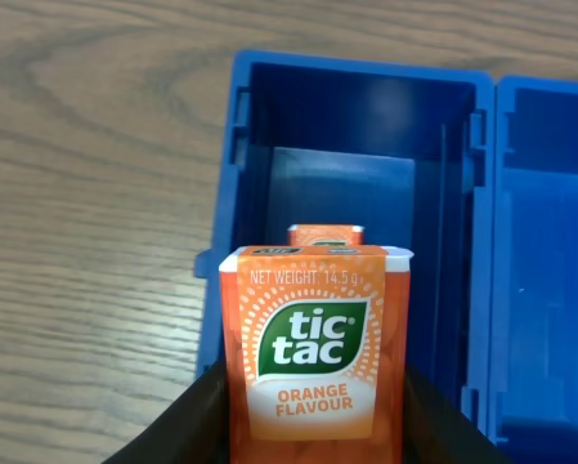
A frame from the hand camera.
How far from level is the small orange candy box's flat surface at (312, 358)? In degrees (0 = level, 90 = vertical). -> 16°.
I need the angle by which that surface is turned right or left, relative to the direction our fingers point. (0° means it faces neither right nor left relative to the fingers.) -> 6° right.
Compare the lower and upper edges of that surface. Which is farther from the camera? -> Lower.
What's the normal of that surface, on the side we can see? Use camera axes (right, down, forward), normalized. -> (-0.02, 0.10, -0.99)
